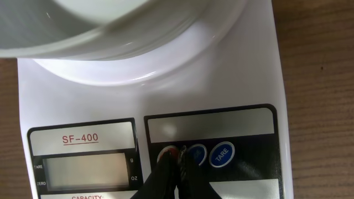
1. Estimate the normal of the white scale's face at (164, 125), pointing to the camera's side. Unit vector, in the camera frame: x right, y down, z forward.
[-0.13, 0.05, -0.99]
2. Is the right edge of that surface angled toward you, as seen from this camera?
yes
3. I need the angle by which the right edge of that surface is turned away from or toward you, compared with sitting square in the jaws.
toward by 7 degrees
